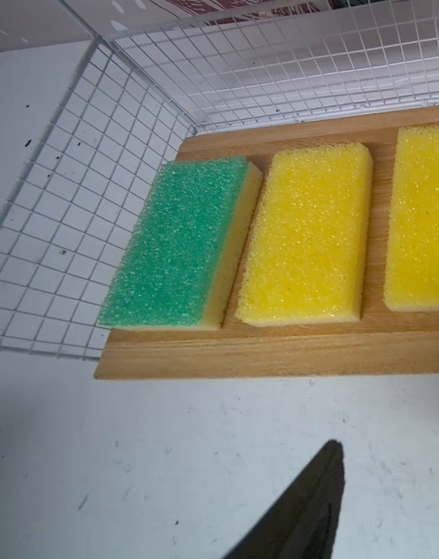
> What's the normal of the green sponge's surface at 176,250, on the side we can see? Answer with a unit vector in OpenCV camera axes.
[-0.64, -0.38, -0.67]
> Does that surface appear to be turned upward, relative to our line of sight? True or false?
True.
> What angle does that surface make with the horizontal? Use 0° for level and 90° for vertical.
2 degrees.
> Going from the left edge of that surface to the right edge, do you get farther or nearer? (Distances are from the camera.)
Nearer.
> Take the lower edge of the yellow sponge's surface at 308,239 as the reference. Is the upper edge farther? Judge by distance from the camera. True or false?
True.
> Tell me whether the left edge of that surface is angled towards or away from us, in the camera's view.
Away.
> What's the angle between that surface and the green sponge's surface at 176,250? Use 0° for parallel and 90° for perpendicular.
0 degrees.
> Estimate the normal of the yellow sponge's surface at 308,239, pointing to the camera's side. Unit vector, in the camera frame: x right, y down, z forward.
[-0.63, -0.38, -0.67]
